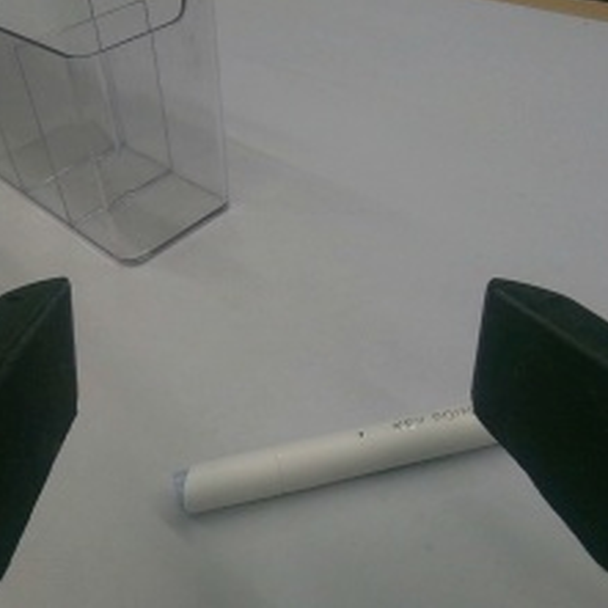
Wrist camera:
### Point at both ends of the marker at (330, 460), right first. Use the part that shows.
(489, 423) and (180, 495)

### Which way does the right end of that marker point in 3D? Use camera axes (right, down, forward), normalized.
(0.95, -0.20, 0.24)

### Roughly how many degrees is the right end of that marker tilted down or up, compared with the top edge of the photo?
13° up

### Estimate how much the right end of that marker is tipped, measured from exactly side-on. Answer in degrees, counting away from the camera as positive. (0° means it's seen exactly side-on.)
14

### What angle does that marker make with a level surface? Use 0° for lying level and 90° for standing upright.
0°

